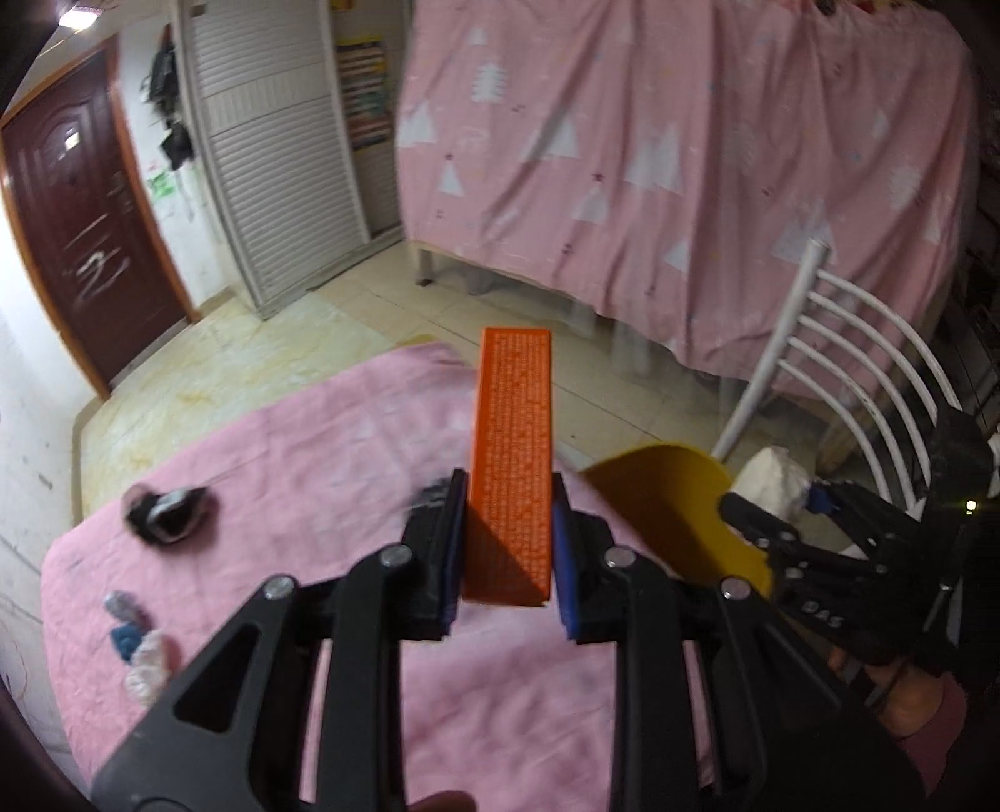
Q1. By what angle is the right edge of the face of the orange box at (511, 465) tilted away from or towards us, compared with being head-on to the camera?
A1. 0 degrees.

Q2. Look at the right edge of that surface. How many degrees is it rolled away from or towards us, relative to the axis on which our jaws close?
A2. Towards us by 1 degree.

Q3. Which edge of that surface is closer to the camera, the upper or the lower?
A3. The lower edge.

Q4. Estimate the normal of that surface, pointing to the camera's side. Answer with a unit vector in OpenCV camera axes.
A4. [-0.02, -0.49, -0.87]

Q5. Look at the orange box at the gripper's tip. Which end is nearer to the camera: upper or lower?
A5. The lower end.

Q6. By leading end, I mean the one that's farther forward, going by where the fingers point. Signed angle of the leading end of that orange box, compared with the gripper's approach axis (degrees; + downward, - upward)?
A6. -44

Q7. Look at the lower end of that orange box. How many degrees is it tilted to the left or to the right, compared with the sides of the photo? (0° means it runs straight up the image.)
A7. To the left by 1 degree.

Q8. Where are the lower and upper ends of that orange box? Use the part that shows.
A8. (508, 605) and (511, 327)

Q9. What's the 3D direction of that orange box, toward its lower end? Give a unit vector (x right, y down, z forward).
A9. [-0.02, 0.87, -0.49]

